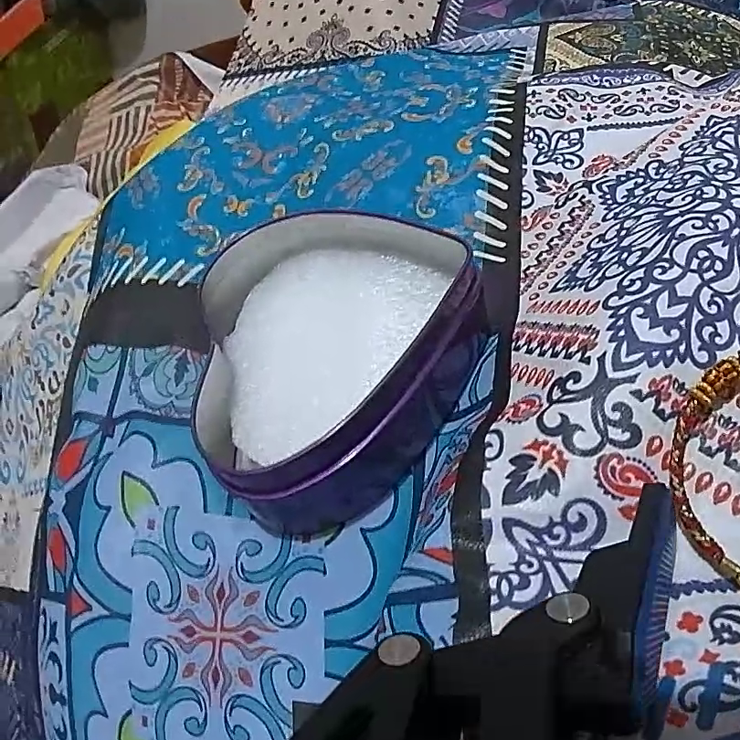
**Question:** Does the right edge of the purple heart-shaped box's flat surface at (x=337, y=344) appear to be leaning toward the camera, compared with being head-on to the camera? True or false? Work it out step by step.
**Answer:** Normal (right, down, forward): x=-0.31, y=-0.55, z=-0.77
Result: True

